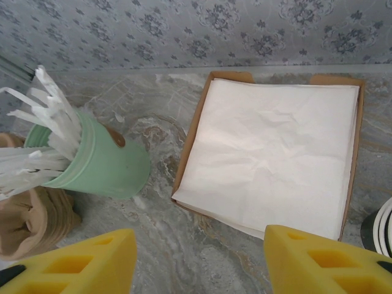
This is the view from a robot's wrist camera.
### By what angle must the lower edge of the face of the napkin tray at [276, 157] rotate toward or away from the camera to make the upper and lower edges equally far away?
turn it away from the camera by 17 degrees

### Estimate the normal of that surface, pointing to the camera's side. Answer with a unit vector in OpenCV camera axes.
x=-0.34, y=-0.33, z=-0.88

